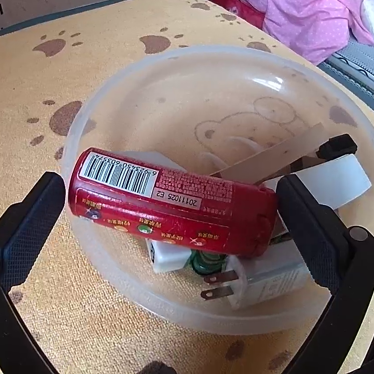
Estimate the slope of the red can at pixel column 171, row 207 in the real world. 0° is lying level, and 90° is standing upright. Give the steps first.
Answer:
Ends: left column 70, row 178; right column 273, row 227
Axis, right to left (right, down, forward): [-0.97, -0.23, -0.06]
Up: [0.07, -0.51, -0.86]
Result: 6 degrees
